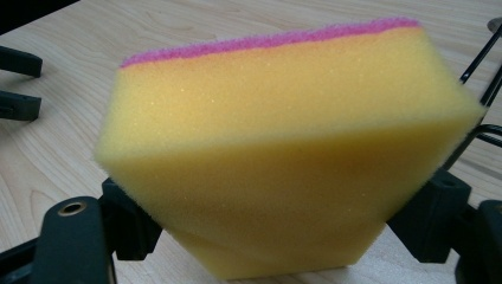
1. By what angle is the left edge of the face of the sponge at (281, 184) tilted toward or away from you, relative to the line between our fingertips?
toward by 4°
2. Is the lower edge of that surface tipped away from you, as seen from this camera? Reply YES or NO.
YES
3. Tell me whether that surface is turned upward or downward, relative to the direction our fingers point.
down
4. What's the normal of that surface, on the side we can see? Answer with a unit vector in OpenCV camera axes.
(0.07, 0.77, -0.63)
